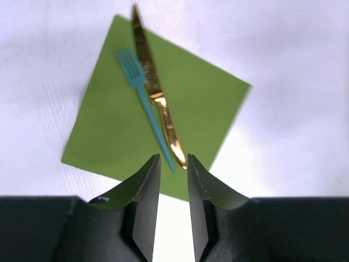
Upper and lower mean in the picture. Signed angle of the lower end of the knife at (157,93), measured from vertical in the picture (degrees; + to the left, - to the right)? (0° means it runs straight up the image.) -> -18
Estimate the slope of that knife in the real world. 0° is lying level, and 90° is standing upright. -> 1°
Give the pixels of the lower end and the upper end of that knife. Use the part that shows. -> (182,169) and (128,6)
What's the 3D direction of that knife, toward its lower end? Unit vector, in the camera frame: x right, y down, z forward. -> (0.29, 0.91, 0.29)
